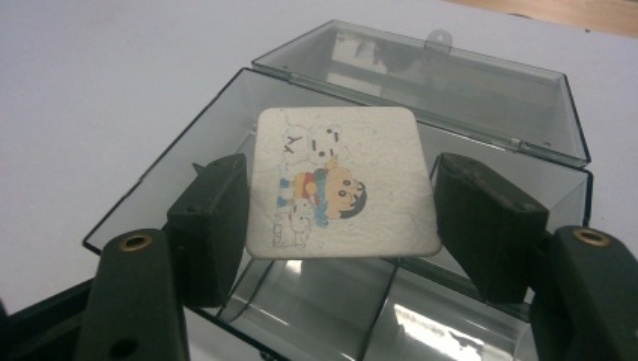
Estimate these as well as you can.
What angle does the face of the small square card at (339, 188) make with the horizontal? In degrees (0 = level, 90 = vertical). 9 deg
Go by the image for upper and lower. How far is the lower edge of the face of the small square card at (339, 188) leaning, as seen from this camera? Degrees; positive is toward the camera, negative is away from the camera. 24
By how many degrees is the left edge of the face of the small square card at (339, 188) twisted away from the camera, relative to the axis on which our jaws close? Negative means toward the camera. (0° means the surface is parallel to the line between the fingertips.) 1
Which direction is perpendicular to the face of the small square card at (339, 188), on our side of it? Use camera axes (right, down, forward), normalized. x=0.00, y=-0.43, z=-0.90
